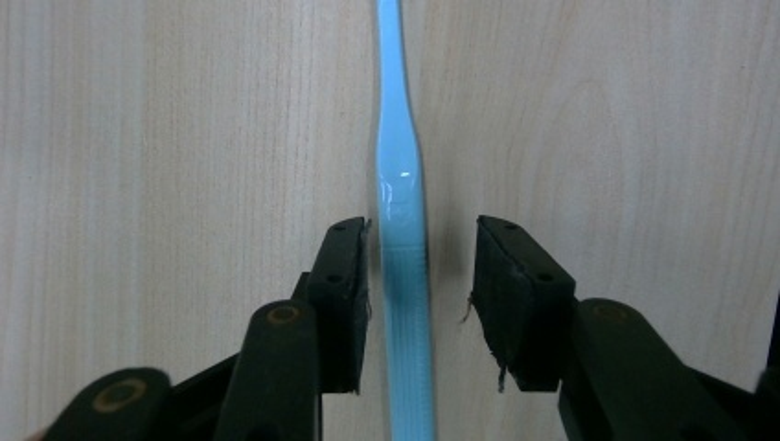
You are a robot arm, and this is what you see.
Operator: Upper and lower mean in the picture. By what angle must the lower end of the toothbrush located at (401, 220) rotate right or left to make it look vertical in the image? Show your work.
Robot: Ends: lower (414, 440); upper (388, 0)
Result: turn it left by 3 degrees
